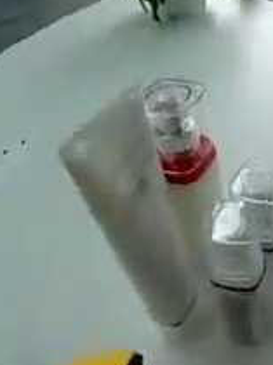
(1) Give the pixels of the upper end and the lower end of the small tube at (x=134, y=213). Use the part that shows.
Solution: (x=95, y=100) and (x=181, y=323)
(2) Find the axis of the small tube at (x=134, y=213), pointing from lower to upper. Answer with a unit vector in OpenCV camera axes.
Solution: x=-0.27, y=-0.78, z=-0.56
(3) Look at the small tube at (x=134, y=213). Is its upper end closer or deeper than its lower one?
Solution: Closer.
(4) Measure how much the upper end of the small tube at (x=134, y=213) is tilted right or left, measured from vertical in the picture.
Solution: 21° left.
